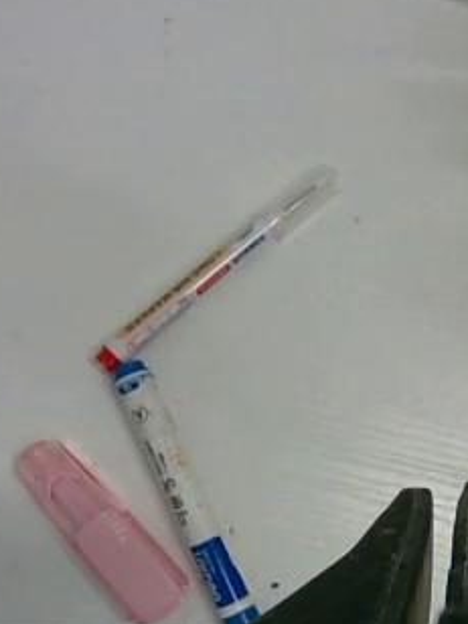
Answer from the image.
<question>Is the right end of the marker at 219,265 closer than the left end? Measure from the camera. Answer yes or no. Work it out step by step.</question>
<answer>Ends: right 336,172; left 98,362
Axis, left to right (right, down, forward): [0.73, -0.63, 0.26]
Result: No.</answer>
